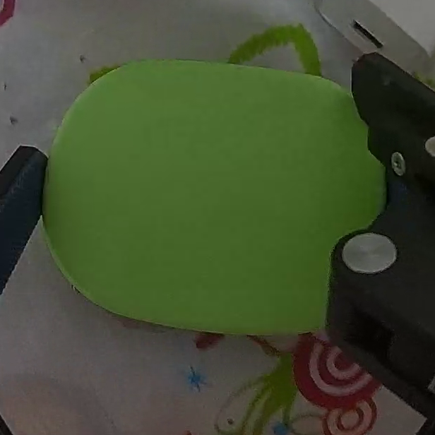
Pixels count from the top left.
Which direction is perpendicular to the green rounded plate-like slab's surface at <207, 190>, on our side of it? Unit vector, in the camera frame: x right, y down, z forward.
x=0.00, y=-0.04, z=-1.00
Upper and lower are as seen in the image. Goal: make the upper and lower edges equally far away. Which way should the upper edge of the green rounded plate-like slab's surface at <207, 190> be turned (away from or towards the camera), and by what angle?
turn it 6° towards the camera
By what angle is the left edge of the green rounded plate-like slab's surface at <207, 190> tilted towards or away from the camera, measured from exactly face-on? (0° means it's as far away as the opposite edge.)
1° away
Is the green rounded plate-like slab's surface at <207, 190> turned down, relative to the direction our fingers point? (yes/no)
no
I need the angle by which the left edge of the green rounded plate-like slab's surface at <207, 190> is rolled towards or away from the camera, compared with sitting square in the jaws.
1° away
